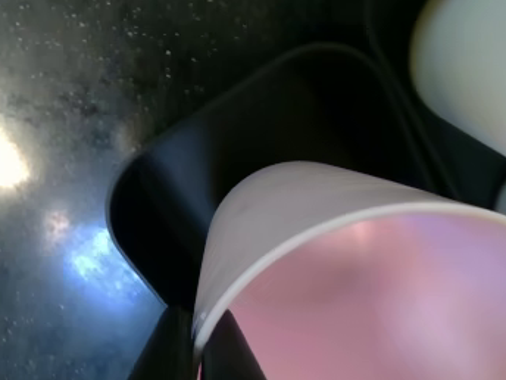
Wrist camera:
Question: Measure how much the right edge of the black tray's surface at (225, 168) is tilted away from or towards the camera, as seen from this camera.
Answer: 12 degrees away

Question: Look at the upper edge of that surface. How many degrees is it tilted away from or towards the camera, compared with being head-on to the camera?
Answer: 14 degrees towards

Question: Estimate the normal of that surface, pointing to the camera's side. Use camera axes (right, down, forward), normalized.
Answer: (0.26, 0.28, -0.92)

